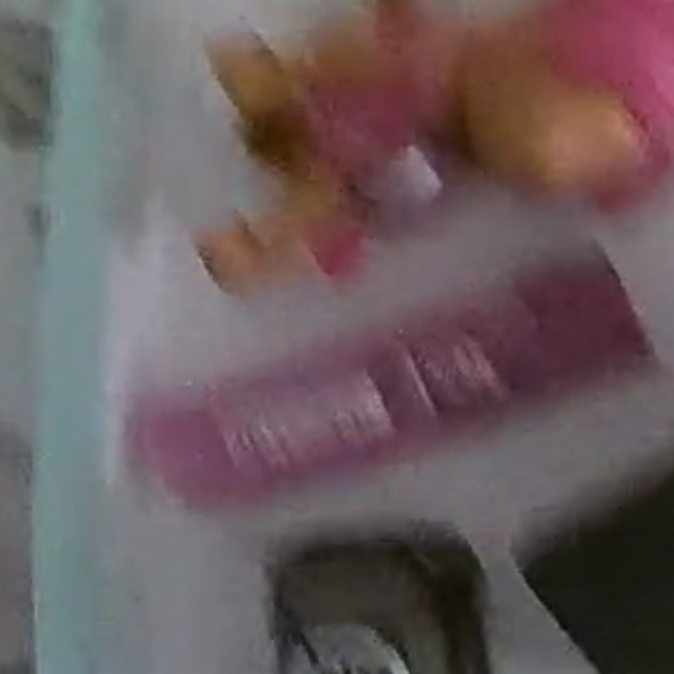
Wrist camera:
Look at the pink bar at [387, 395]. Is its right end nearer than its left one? Yes
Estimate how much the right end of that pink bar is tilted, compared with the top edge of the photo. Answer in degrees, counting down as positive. -19
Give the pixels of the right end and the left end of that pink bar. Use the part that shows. [631, 298] and [136, 473]
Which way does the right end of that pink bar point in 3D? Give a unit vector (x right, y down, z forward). (0.91, -0.35, -0.22)
